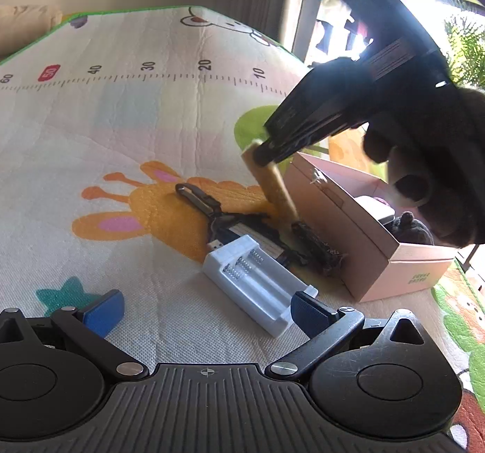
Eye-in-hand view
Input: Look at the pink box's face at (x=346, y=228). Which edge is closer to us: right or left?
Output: the right edge
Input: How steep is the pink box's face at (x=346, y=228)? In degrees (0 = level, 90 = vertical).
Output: 88 degrees
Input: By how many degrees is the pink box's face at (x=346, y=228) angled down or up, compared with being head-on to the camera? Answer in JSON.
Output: {"direction": "up", "degrees": 8}
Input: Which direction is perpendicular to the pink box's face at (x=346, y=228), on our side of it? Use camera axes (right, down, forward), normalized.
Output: [-0.89, -0.10, -0.45]
